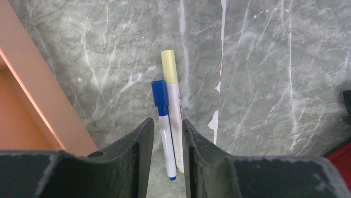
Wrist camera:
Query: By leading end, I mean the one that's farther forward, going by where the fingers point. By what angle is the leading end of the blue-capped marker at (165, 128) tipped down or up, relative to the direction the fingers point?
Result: 54 deg up.
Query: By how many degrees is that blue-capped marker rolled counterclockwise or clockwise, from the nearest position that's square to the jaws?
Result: 10 deg counterclockwise.
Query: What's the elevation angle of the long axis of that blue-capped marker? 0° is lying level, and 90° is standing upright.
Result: 4 deg.
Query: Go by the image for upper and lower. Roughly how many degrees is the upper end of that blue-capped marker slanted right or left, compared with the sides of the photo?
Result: 9 deg left.
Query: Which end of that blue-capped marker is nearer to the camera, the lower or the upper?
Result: Upper.
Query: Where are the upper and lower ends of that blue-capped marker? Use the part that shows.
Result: (157, 80) and (173, 180)
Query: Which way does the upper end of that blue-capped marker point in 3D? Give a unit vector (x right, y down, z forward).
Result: [-0.13, -0.96, -0.25]
